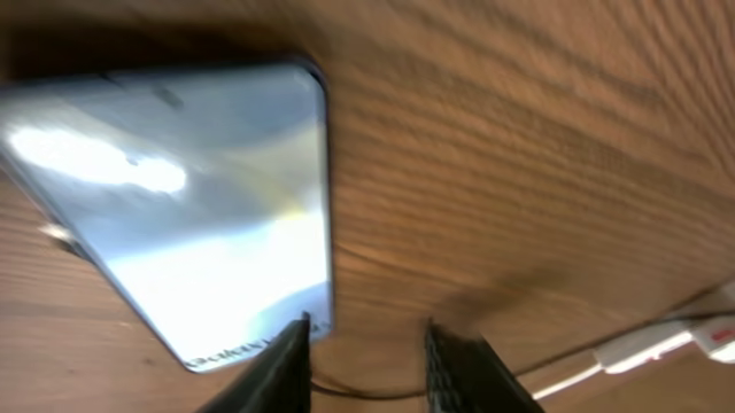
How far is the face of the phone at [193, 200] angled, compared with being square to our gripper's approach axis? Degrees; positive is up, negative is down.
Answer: -23
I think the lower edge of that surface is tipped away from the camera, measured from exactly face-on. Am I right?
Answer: Yes
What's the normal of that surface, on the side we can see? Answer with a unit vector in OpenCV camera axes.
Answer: [0.33, 0.71, -0.62]
